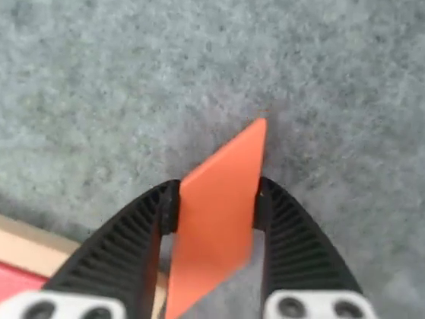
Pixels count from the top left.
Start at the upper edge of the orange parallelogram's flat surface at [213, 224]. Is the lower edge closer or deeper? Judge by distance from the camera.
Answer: Deeper.
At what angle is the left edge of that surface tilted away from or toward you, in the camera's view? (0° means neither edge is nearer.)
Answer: 7° toward me.
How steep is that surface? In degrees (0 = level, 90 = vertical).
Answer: 5°.
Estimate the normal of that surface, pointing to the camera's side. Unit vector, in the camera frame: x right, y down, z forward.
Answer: [0.11, 0.30, -0.95]
